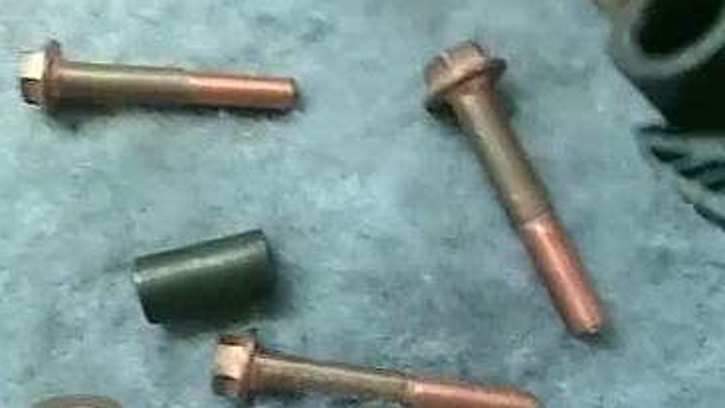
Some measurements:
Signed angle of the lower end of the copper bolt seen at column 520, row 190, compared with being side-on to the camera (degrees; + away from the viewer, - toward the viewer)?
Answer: -8
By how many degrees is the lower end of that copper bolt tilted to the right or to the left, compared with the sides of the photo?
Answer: to the right by 27°
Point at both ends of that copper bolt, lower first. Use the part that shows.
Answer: column 594, row 334 and column 447, row 49
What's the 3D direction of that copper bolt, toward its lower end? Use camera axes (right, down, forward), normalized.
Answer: (0.43, 0.88, -0.20)
